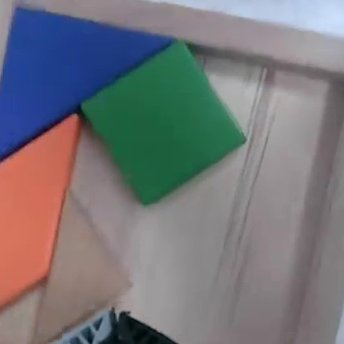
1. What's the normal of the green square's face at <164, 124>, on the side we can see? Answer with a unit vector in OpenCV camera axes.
(-0.01, -0.19, -0.98)
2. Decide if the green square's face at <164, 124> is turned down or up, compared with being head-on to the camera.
up
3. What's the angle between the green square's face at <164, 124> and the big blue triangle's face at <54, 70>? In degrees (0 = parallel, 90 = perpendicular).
1 degree
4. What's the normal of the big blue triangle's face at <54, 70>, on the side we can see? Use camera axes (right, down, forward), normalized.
(-0.03, -0.19, -0.98)
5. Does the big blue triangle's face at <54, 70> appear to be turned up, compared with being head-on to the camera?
yes
